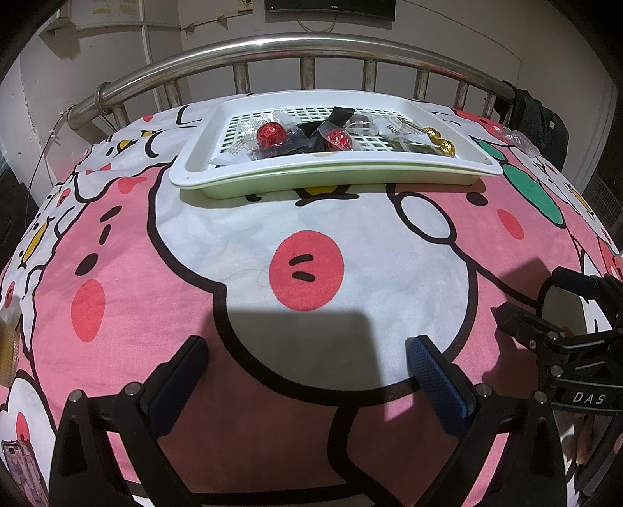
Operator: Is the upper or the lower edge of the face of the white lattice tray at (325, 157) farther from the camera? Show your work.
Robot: Normal (right, down, forward): [0.01, -0.70, -0.71]
Result: upper
